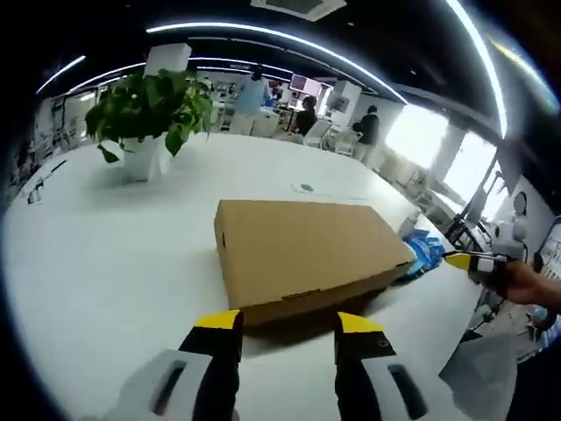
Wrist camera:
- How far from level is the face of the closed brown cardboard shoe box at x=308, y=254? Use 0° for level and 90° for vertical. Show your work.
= Normal (right, down, forward): [0.23, -0.76, -0.61]
Up: [0.25, -0.80, -0.55]
Result: 4 deg.
